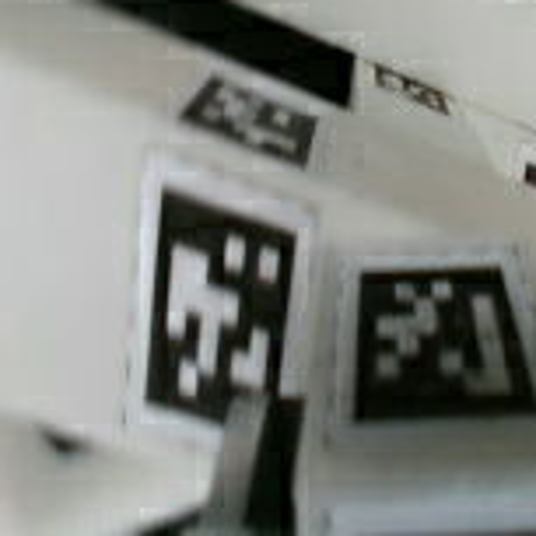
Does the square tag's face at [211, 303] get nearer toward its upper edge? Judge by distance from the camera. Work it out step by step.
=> Normal (right, down, forward): x=-0.15, y=0.35, z=-0.93
Result: yes
